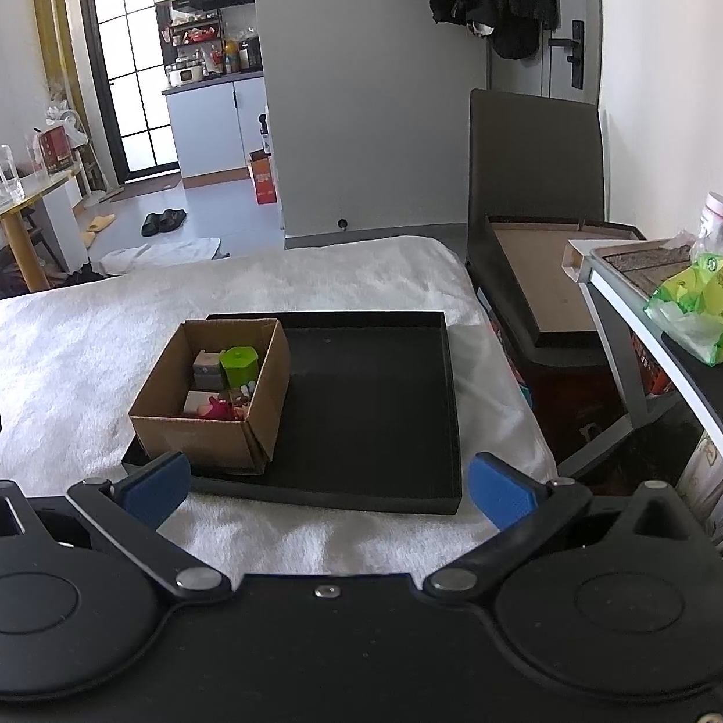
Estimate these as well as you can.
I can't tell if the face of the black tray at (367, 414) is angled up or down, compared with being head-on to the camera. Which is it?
Up
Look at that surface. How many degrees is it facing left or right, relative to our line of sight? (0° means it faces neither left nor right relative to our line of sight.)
2° left
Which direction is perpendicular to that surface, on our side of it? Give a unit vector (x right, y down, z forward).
[-0.04, -0.75, -0.66]
